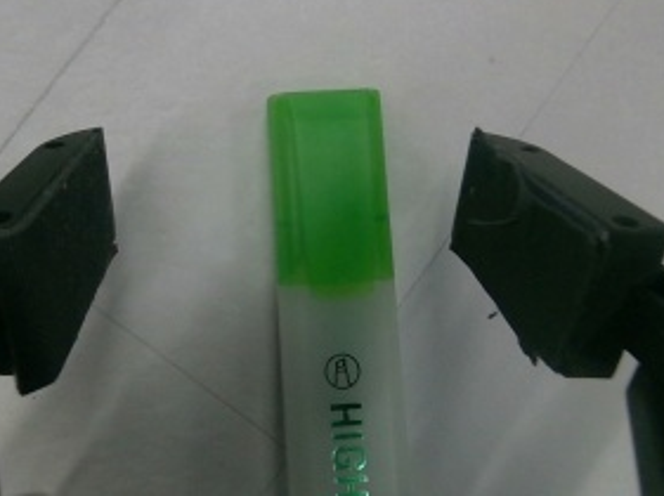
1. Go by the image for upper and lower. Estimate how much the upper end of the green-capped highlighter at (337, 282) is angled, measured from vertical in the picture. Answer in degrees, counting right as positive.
-4
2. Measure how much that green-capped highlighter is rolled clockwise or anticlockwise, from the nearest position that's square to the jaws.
anticlockwise by 4°
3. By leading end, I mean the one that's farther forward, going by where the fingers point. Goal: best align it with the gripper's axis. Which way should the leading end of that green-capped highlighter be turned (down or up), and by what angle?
turn it down by 70°
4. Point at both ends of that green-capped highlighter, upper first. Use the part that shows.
(322, 90) and (353, 495)
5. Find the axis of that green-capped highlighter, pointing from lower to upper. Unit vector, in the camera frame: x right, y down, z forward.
x=-0.07, y=-1.00, z=-0.03
